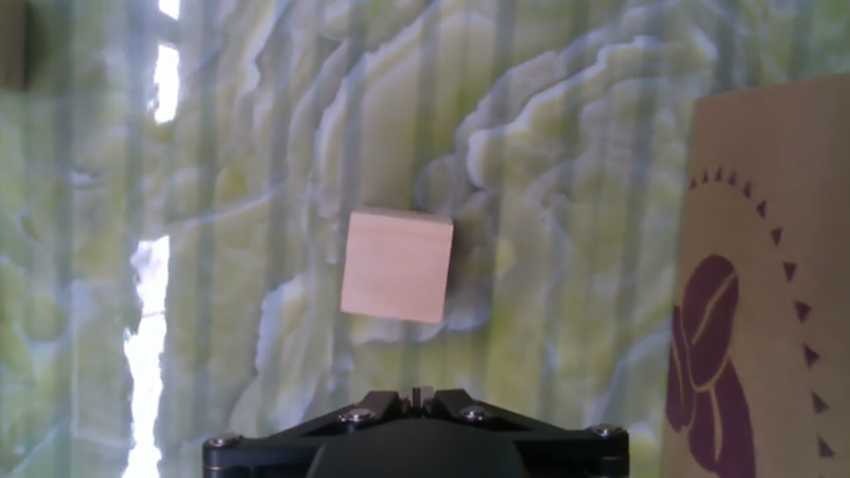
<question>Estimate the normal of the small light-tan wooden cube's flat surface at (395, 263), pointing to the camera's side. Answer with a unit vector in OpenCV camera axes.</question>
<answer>(-0.01, 0.11, -0.99)</answer>
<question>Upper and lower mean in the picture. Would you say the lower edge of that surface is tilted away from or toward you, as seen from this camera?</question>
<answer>Away</answer>
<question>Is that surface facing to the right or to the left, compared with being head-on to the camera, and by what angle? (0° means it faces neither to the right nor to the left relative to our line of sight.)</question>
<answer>Left by 3°</answer>
